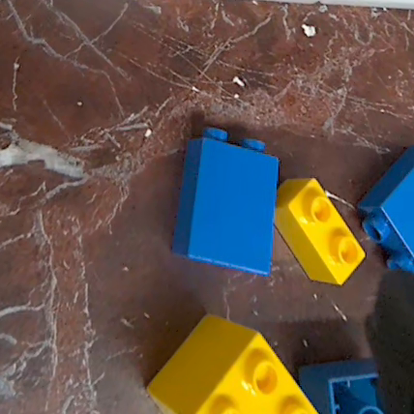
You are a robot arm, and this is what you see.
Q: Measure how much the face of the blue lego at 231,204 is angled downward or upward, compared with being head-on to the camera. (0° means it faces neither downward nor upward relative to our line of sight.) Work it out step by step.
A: Normal (right, down, forward): x=0.41, y=-0.01, z=-0.91
Result: 1° up
